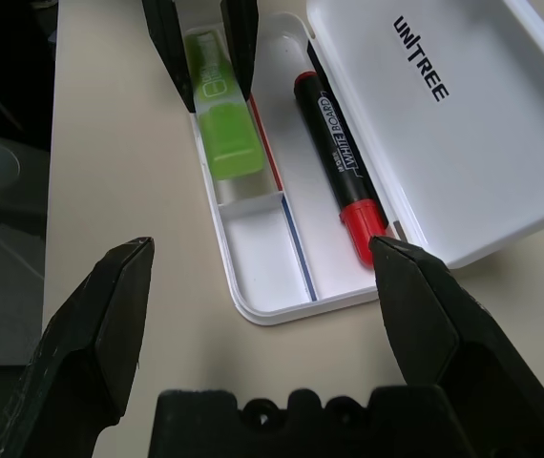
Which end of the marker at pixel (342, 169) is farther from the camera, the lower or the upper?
The upper end.
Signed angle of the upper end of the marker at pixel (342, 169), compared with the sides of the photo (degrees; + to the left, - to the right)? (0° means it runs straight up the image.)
21
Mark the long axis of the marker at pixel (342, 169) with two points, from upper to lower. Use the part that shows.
(304, 72) and (379, 263)
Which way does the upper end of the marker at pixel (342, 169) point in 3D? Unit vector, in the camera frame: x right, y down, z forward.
[-0.26, -0.90, 0.35]
